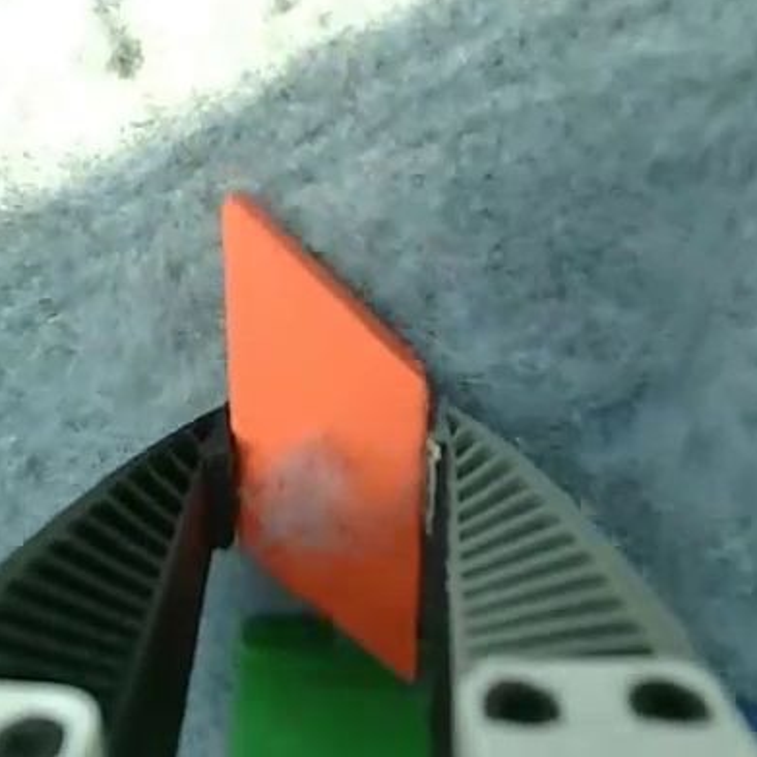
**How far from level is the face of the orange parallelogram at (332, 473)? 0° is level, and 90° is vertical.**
9 degrees.

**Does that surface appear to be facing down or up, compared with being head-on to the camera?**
Down.

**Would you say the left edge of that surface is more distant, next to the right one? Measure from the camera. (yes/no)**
Yes.

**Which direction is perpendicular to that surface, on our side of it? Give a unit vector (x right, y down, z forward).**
(-0.10, 0.41, -0.91)

